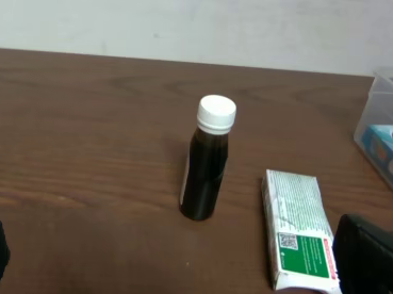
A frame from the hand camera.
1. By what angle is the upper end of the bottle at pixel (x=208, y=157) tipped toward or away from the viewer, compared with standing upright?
6 deg away
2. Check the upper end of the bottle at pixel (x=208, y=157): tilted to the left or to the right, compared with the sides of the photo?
right
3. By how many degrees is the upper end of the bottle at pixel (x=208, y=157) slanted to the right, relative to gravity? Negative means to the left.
1
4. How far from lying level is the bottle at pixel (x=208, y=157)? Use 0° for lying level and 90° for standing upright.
84 deg
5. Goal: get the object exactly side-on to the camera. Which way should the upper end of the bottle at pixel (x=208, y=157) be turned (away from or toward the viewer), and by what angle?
turn it 32 deg away from the viewer
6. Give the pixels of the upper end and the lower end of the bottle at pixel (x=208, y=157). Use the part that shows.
(x=221, y=96) and (x=194, y=219)
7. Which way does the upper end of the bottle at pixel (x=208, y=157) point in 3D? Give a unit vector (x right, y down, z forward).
(0.17, -0.85, -0.50)
